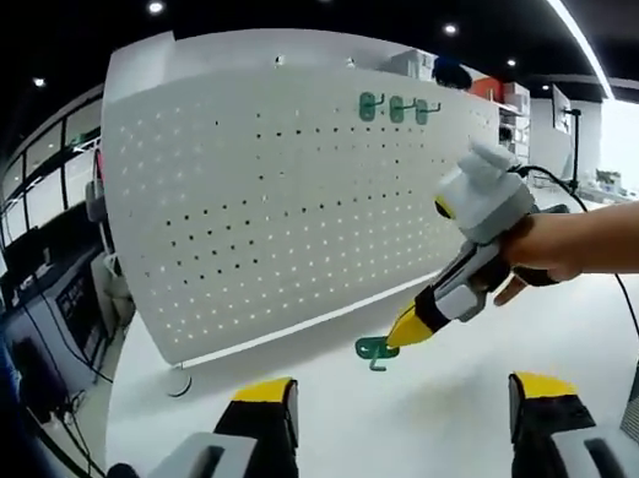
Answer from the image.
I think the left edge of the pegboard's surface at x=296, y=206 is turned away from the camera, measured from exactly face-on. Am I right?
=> No
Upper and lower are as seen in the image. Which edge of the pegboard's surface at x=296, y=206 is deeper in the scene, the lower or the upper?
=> The lower edge
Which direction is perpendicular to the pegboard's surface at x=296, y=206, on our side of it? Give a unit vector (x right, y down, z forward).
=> (0.36, 0.26, -0.90)
